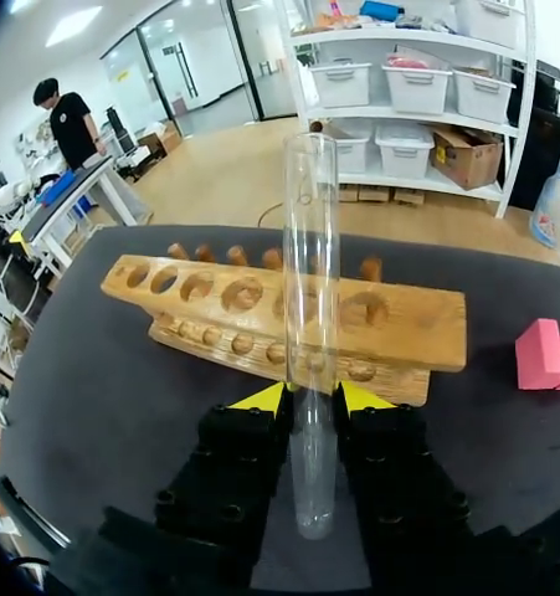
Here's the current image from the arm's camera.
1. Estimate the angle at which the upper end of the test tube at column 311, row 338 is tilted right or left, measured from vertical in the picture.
1° left.
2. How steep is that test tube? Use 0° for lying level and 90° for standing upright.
31°.
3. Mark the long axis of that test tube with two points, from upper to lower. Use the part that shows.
column 310, row 133 and column 316, row 539
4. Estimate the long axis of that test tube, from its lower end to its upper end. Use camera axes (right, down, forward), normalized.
x=0.00, y=-1.00, z=0.05
